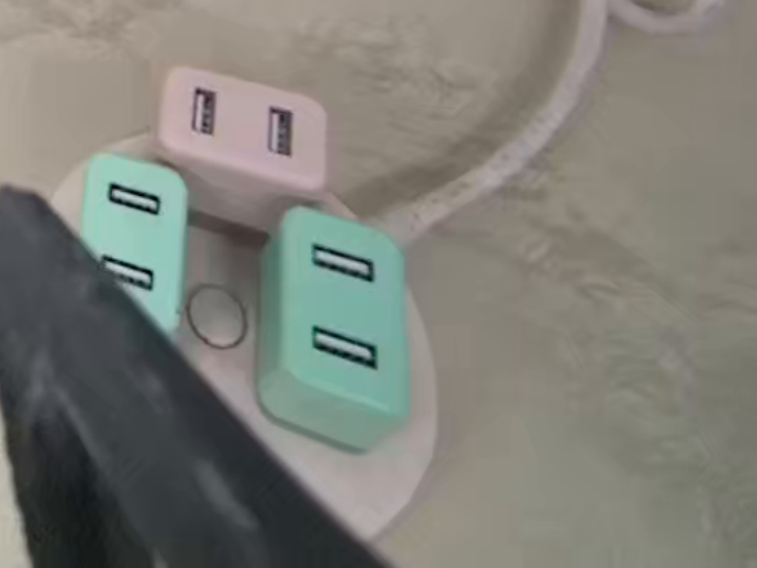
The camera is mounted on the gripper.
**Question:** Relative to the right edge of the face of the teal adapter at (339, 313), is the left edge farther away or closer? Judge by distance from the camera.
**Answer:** closer

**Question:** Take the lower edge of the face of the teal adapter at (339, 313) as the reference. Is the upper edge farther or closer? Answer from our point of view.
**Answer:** farther

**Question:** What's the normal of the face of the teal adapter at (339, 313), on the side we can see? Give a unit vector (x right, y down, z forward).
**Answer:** (0.20, -0.30, -0.93)

